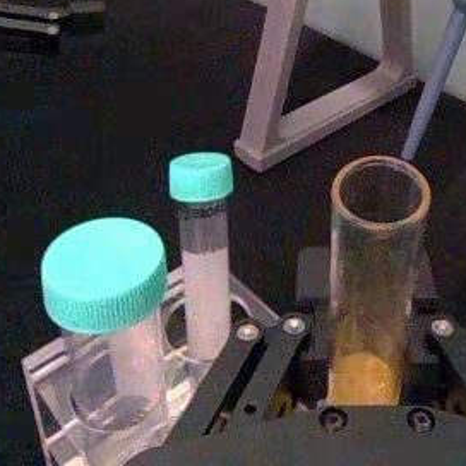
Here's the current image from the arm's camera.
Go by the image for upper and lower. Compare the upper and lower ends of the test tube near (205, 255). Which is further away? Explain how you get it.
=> Ends: upper (198, 152); lower (213, 365)
Axis, lower to upper (right, down, forward): [-0.07, -0.91, -0.41]
Result: The lower end.
